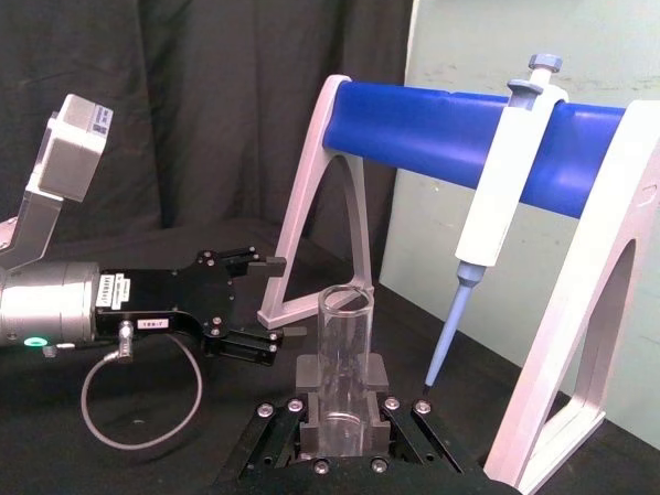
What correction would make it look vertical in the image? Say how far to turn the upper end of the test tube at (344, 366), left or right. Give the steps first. Ends: upper (343, 286); lower (344, 456)
Result: 0°
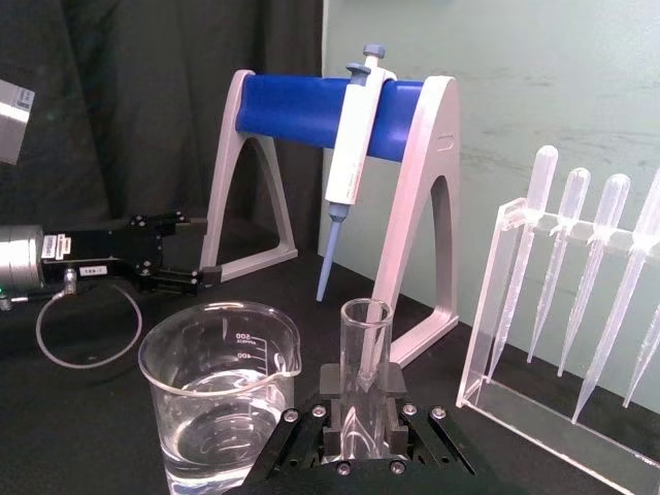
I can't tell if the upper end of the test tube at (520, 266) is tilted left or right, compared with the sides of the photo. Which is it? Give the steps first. Ends: upper (551, 146); lower (489, 382)
Result: right
